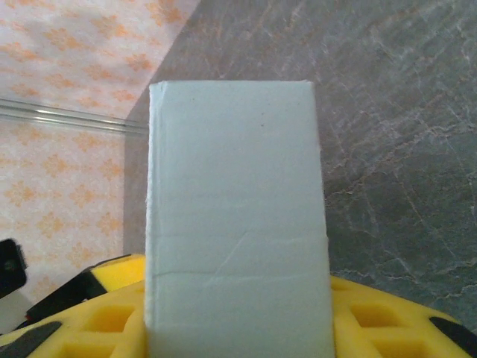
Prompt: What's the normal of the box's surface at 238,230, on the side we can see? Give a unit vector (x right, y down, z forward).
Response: x=0.03, y=-0.16, z=-0.99

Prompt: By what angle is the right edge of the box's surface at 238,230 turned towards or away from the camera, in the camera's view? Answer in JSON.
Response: {"direction": "away", "degrees": 2}

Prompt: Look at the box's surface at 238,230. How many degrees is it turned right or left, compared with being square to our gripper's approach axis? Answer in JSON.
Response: {"direction": "right", "degrees": 3}

